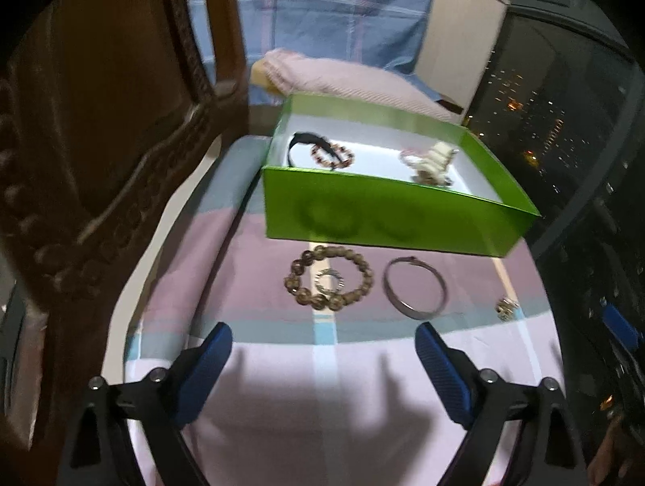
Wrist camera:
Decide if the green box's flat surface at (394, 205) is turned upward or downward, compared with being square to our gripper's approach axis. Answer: Down.
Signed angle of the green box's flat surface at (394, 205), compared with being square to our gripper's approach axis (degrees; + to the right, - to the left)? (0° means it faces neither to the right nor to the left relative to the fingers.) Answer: 1
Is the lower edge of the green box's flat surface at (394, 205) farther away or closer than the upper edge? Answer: Farther away.
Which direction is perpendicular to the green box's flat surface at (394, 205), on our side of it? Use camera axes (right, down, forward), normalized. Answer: (0.01, 0.76, -0.65)
